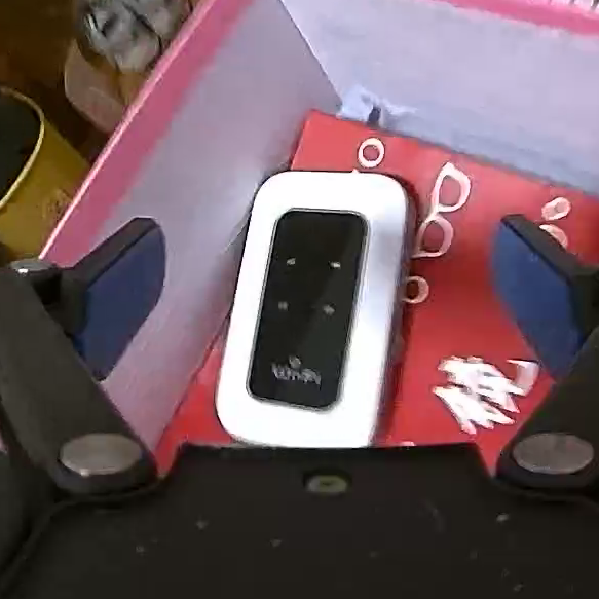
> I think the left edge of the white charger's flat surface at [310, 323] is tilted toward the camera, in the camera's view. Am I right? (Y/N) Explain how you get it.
Normal (right, down, forward): (-0.42, -0.15, -0.90)
Result: N
